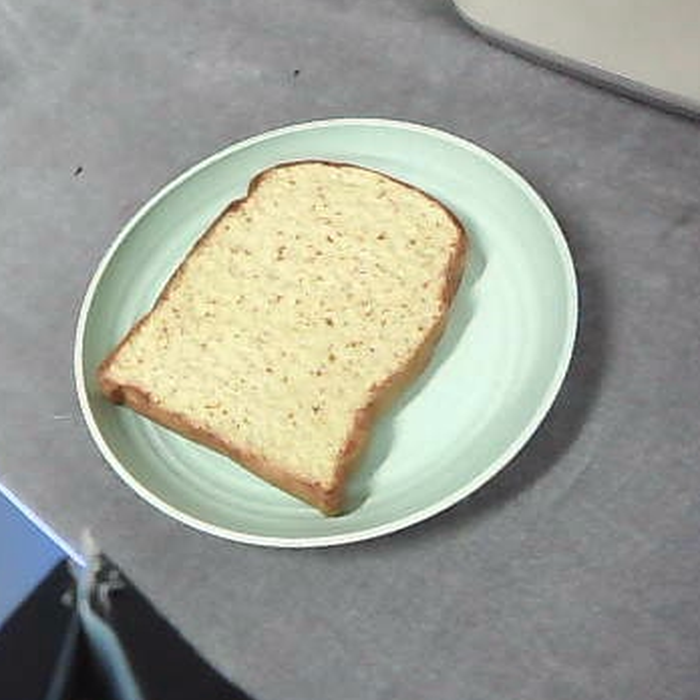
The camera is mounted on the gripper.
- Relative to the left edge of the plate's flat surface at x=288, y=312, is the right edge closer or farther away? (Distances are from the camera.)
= closer
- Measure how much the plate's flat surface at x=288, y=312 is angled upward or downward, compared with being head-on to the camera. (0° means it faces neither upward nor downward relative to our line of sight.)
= 32° upward
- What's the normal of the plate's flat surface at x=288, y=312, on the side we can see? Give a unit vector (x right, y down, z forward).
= [-0.07, -0.49, -0.87]
